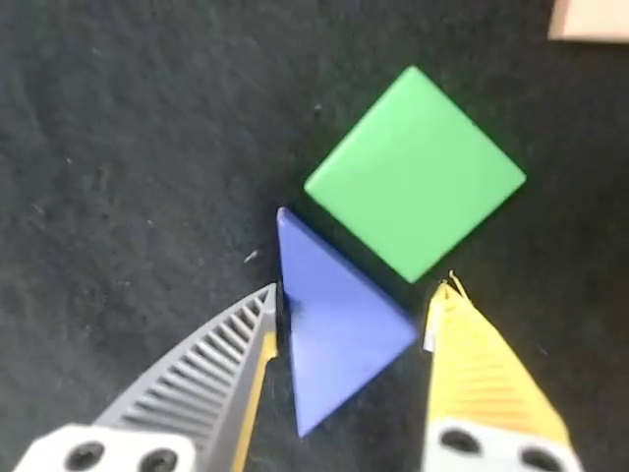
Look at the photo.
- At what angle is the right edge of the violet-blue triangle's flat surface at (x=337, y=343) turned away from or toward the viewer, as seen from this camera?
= 3 degrees toward.
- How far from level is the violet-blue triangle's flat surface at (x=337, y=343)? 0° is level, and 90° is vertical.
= 4 degrees.
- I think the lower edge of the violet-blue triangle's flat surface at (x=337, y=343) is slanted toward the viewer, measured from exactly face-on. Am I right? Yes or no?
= No.
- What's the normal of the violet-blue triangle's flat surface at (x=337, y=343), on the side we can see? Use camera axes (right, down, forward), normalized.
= x=-0.09, y=0.35, z=-0.93
